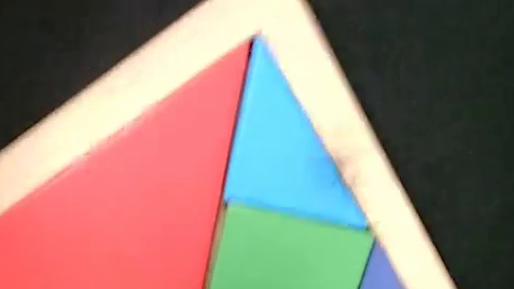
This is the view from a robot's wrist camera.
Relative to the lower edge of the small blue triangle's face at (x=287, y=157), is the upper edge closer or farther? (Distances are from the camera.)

closer

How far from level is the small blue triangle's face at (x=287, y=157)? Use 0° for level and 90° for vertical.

2 degrees

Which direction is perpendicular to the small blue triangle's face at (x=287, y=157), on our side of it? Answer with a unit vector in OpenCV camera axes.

[-0.02, 0.20, -0.98]

